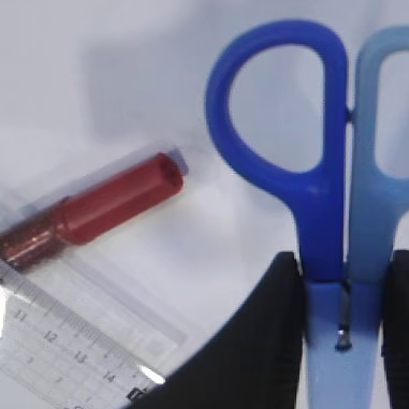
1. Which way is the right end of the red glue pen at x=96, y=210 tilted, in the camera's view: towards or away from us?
towards
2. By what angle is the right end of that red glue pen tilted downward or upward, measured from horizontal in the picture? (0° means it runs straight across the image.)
28 degrees up
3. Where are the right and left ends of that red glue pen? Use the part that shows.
x=178, y=167 and x=2, y=260
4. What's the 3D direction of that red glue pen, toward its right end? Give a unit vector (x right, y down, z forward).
[0.82, -0.43, -0.38]
